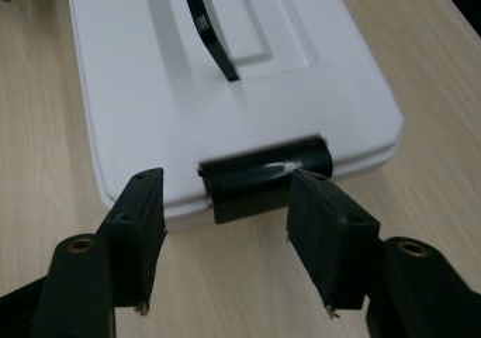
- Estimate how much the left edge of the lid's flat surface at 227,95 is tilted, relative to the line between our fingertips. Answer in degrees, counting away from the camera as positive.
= 1
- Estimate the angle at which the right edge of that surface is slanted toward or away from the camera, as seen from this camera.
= 6° away.
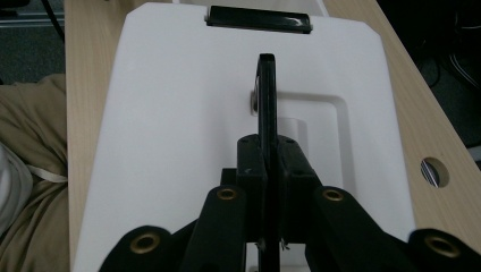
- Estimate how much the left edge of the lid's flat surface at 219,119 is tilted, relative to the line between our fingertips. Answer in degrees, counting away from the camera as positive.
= -5
